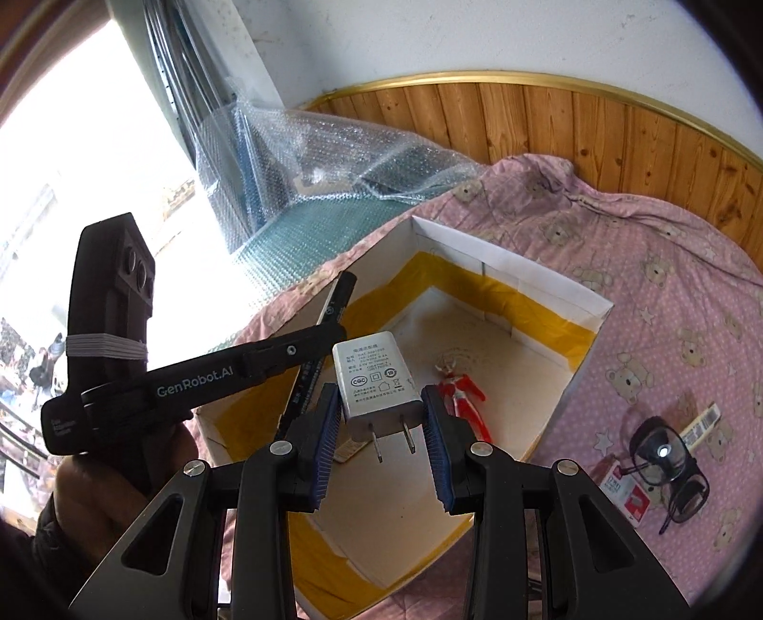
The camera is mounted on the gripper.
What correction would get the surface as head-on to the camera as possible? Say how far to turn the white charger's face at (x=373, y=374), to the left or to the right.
turn it 10° to the right

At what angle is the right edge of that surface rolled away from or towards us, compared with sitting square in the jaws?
7° towards us

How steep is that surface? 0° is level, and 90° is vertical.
16°

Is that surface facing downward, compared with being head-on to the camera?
no

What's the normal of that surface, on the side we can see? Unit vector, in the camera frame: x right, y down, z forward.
x=-0.12, y=-0.79, z=-0.60

